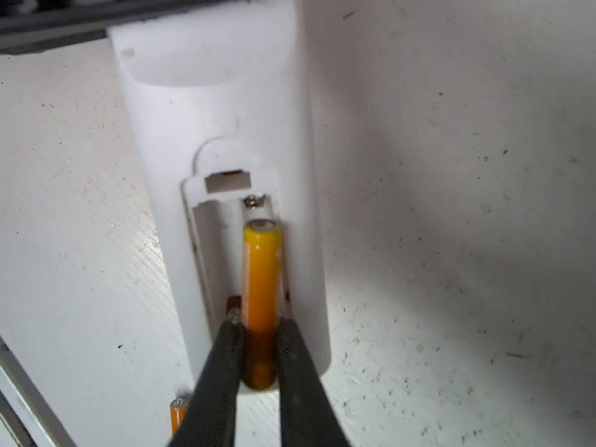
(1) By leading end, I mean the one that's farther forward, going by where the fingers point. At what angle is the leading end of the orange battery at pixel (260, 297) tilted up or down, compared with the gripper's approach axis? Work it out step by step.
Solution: Ends: upper (263, 219); lower (257, 389)
Axis, lower to upper (right, down, forward): [0.06, -0.95, -0.31]
Fingers: [-0.11, -0.63, 0.77]
Result: 70 degrees up
